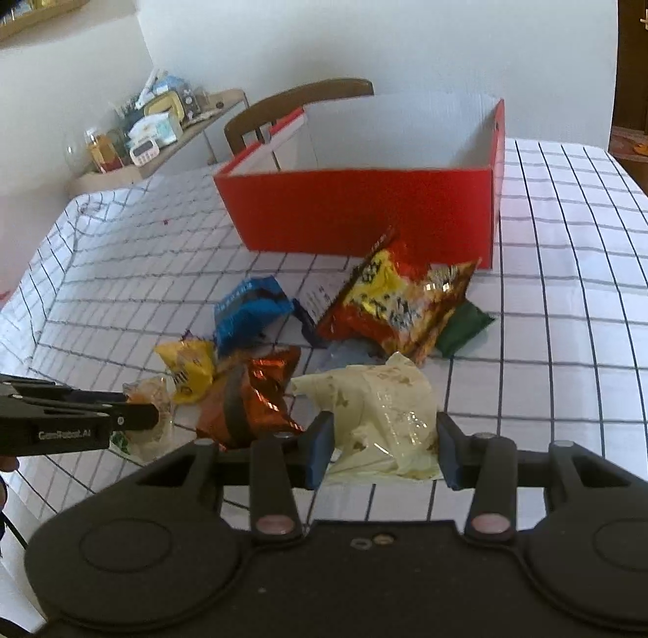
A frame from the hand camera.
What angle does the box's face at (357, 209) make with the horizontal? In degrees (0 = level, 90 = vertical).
86°
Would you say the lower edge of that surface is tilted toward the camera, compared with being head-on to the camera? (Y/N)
N
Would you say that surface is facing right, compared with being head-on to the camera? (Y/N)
N
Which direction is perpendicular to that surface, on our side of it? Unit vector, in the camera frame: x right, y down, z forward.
x=-0.37, y=0.81, z=-0.46
